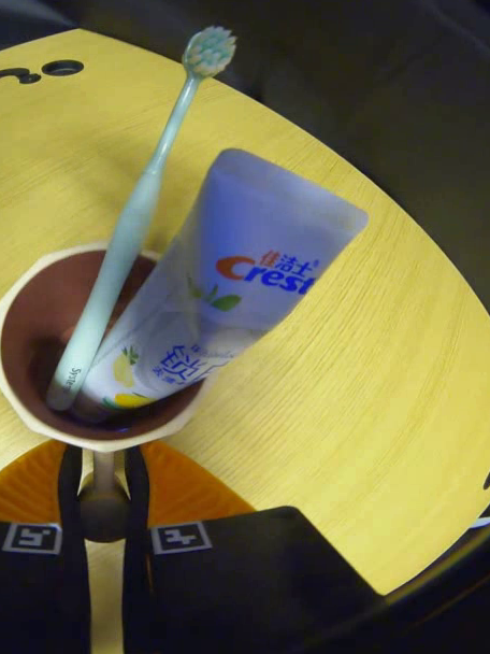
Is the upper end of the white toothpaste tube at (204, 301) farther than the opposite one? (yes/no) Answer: no
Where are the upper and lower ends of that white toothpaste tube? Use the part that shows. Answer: (310, 173) and (83, 419)
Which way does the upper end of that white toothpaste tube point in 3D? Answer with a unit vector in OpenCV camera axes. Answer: x=0.58, y=-0.56, z=-0.59
